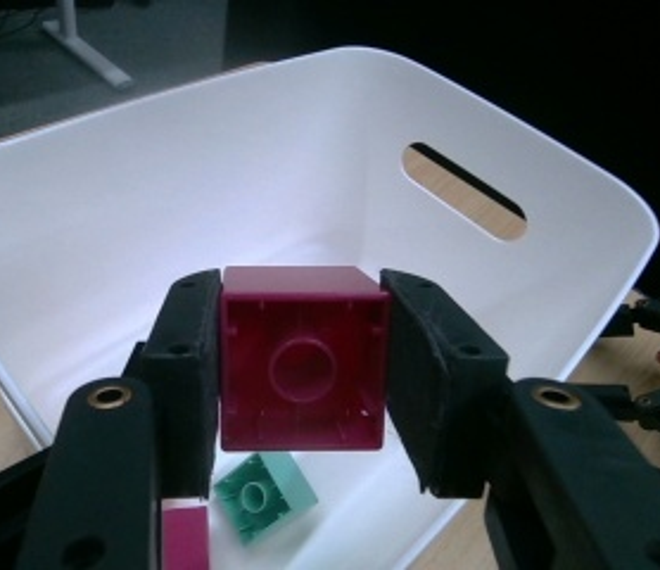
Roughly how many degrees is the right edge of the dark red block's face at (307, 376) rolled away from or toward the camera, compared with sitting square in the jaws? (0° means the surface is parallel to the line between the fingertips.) 0°
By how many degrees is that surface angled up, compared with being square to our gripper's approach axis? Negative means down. 7
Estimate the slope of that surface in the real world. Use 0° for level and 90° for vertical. 52°
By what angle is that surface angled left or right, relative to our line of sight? Right by 6°
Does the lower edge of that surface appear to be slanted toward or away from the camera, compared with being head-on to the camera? Away
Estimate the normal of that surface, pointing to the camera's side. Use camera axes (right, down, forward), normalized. x=0.15, y=0.19, z=-0.97
